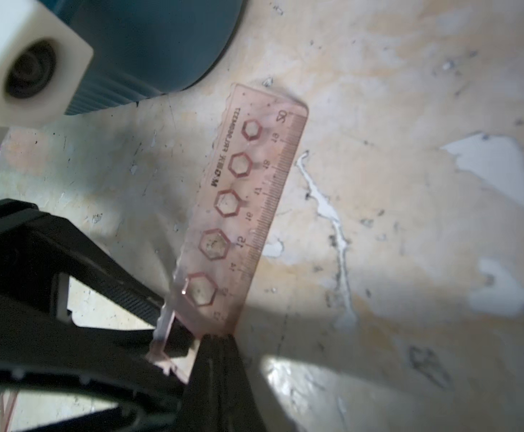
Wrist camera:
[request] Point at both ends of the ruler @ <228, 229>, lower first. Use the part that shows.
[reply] <179, 371> and <275, 94>
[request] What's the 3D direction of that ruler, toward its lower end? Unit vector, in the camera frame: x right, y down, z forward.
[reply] (-0.35, 0.94, 0.00)
